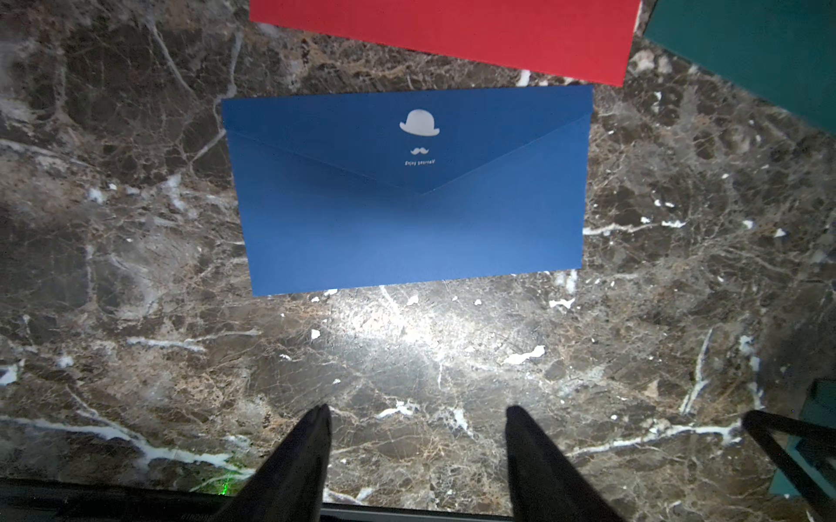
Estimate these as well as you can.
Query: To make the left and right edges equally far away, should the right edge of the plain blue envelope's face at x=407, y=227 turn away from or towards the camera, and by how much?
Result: turn it 4° towards the camera
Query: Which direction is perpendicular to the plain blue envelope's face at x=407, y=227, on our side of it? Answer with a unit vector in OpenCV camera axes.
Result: (0.11, 0.25, -0.96)
